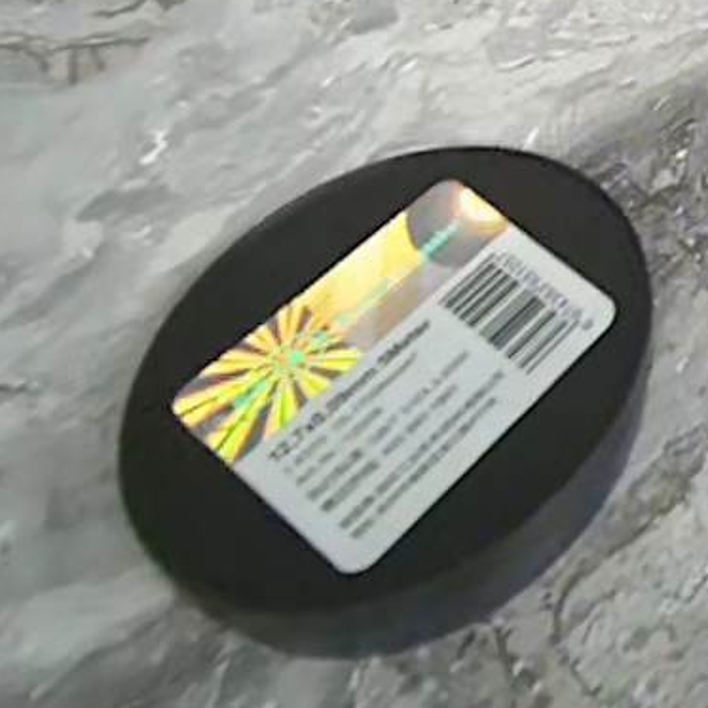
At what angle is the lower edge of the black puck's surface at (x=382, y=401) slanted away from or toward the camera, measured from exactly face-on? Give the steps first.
Normal (right, down, forward): (-0.22, -0.53, -0.82)
Result: Toward the camera by 31°.
